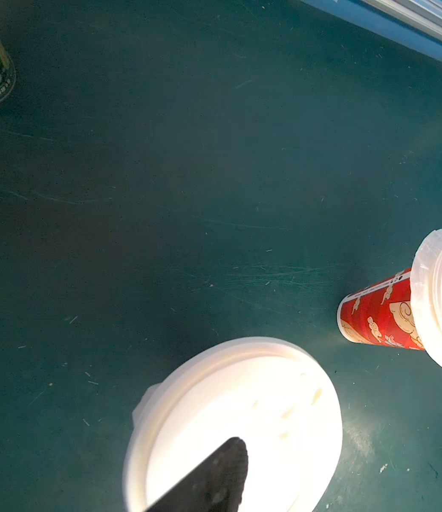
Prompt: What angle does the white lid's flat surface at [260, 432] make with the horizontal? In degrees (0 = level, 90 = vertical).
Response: 4 degrees.

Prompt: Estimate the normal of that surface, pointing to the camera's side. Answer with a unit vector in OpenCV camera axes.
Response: x=0.06, y=-0.17, z=-0.98

